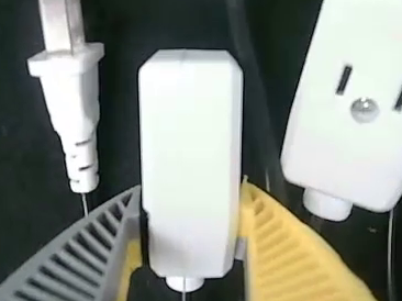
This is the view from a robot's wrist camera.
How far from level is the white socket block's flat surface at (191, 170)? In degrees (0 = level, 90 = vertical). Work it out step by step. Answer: Normal (right, down, forward): [-0.06, 0.31, -0.95]
Up: [-0.04, 0.29, -0.96]
Result: 2 deg
